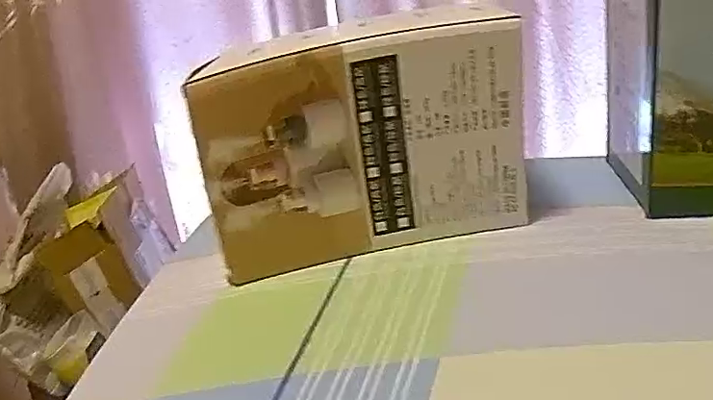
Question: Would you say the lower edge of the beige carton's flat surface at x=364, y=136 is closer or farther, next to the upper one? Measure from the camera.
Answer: Farther

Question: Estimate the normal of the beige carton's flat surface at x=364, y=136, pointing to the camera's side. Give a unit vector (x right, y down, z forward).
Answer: (0.02, 0.31, -0.95)

